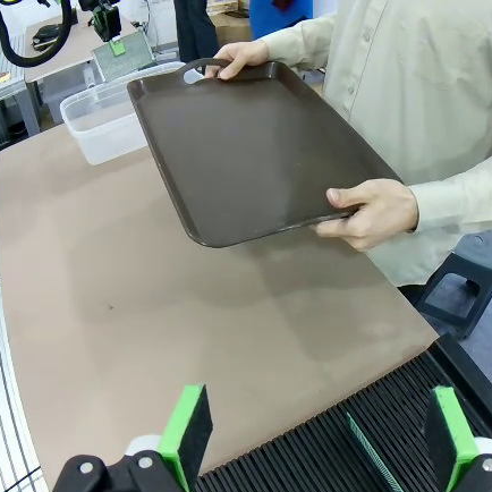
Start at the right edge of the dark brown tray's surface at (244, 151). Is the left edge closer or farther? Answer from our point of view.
Closer
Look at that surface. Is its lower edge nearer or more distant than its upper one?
Nearer
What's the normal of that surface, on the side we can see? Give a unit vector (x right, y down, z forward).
x=0.09, y=-0.64, z=-0.76
